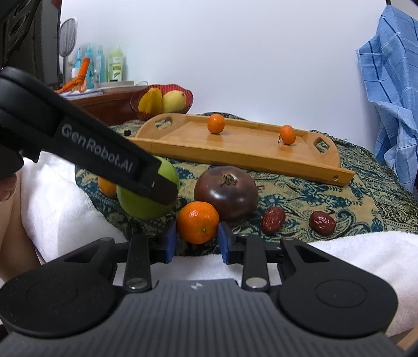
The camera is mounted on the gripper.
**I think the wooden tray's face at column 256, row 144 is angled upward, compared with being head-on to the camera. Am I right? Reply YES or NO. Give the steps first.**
Normal (right, down, forward): x=0.06, y=-0.90, z=-0.43
Result: YES

